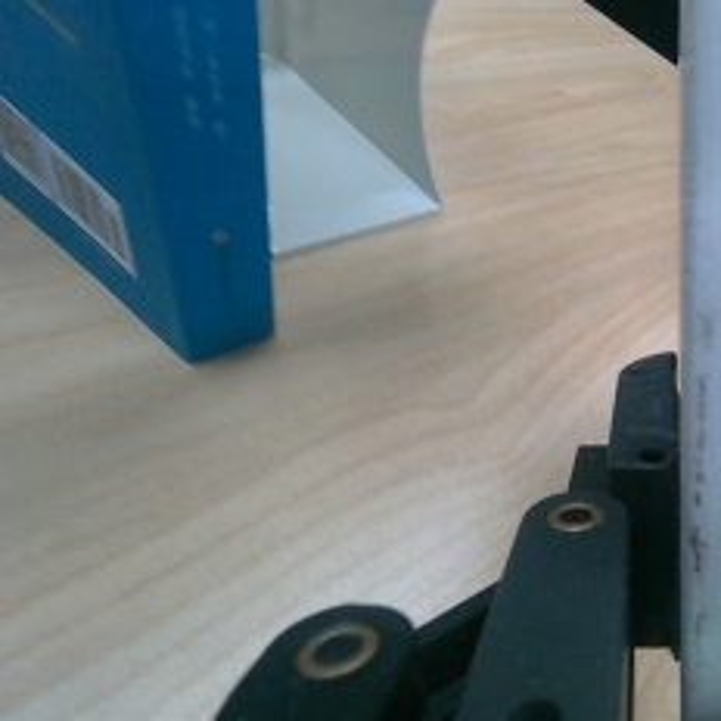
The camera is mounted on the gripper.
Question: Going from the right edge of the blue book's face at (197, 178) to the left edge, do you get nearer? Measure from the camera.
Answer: yes

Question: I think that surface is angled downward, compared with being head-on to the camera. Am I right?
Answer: yes

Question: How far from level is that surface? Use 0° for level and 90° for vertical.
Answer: 90 deg

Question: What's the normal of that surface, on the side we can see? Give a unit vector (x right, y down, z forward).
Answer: [0.50, 0.66, -0.56]

